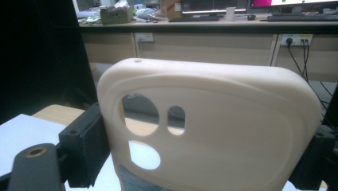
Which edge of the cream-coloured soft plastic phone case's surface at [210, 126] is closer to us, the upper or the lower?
The upper edge

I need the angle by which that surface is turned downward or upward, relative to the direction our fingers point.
4 degrees downward

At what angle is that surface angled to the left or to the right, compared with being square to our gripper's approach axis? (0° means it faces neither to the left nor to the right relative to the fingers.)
15 degrees to the left

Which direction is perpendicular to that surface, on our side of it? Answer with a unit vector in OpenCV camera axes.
[-0.25, 0.36, -0.90]

